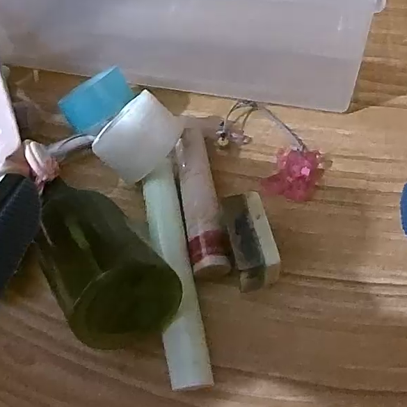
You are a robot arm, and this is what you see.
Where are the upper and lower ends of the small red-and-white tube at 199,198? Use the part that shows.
186,117 and 212,278
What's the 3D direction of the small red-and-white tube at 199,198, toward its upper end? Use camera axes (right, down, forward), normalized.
(-0.14, -0.84, 0.52)
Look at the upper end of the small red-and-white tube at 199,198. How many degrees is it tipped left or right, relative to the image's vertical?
Left by 9 deg
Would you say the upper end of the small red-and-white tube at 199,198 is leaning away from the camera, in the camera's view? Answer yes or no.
Yes
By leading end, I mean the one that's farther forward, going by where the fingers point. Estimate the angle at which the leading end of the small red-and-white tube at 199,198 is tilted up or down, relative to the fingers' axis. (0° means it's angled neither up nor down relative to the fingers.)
Up by 25 deg
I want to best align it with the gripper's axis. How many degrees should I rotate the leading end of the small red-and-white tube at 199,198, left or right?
Turn it right by 10 deg
